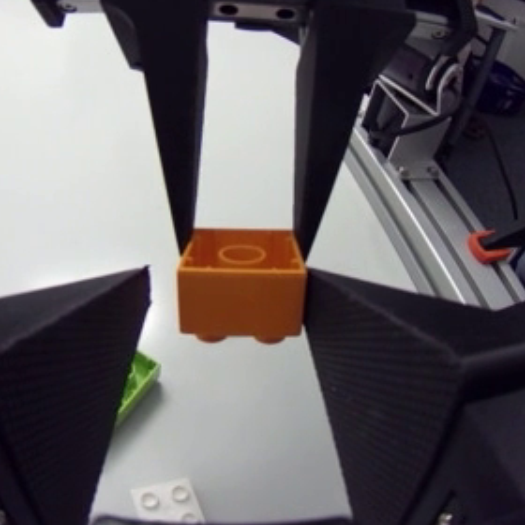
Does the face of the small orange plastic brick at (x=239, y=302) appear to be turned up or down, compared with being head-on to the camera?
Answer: Down.
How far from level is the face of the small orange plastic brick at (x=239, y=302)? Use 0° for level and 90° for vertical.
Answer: 62°.
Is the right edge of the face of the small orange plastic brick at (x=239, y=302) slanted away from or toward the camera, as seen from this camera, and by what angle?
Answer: 1° away.
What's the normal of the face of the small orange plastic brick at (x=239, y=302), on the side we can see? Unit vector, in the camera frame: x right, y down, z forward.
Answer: x=0.06, y=0.39, z=-0.92
